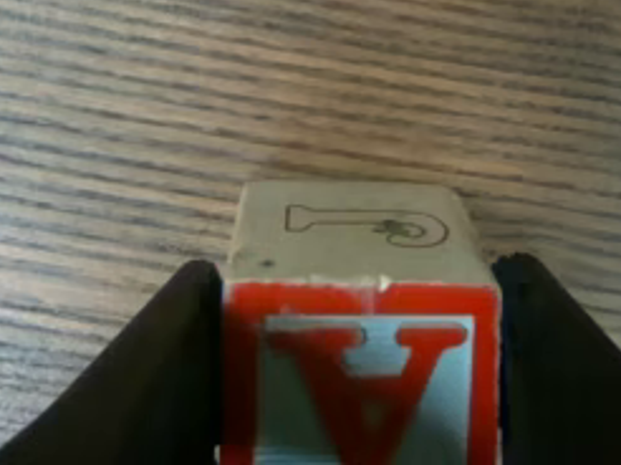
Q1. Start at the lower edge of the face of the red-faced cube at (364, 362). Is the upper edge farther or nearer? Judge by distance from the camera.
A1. nearer

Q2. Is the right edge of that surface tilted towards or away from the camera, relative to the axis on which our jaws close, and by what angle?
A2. 3 deg away

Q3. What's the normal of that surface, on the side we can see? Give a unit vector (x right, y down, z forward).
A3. [-0.02, 0.33, -0.94]

